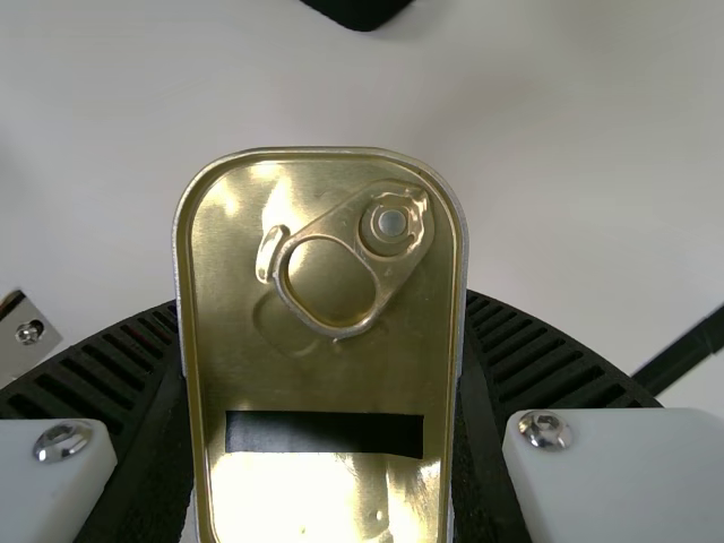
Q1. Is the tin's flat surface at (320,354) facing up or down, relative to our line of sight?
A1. Down

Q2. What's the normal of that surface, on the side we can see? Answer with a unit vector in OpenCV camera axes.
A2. (-0.01, 0.14, -0.99)

